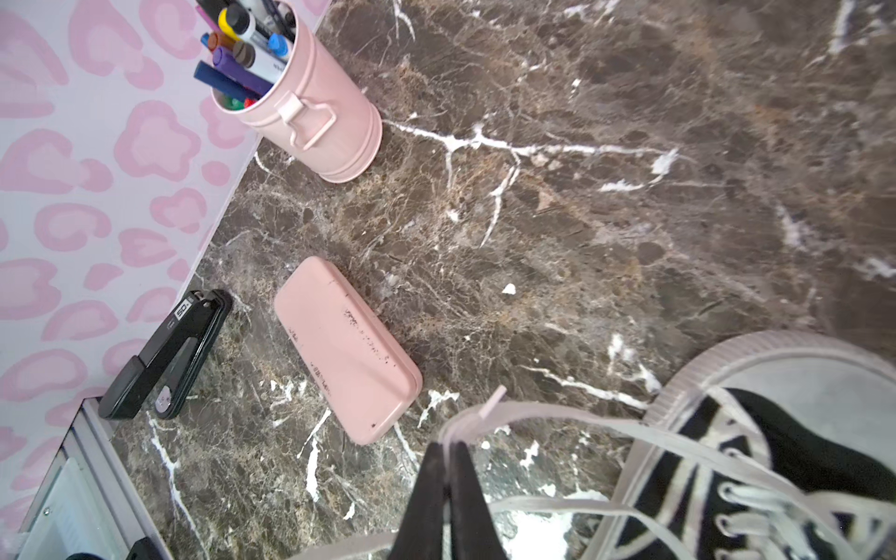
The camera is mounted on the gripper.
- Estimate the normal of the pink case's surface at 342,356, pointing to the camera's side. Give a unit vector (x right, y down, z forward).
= (-0.32, -0.19, -0.93)
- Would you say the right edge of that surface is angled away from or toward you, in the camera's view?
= Toward me.
